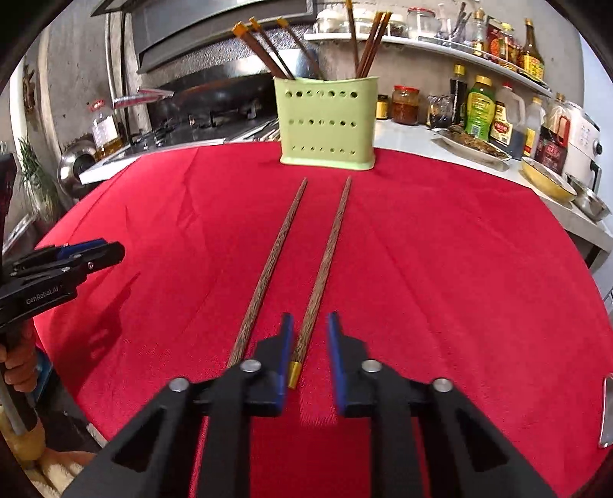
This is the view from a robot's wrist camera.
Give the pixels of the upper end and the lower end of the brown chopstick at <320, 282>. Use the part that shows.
<349, 176> and <289, 387>
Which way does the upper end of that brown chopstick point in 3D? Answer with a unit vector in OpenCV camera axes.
(0.25, -0.65, 0.72)
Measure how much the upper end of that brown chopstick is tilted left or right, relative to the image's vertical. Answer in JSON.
{"direction": "right", "degrees": 16}
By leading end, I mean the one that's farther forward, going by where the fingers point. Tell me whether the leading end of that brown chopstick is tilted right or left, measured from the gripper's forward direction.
Right
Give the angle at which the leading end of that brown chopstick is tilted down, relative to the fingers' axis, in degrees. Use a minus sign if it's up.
-30
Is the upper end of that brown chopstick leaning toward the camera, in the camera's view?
No
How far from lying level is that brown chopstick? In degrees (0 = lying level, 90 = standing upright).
0 degrees
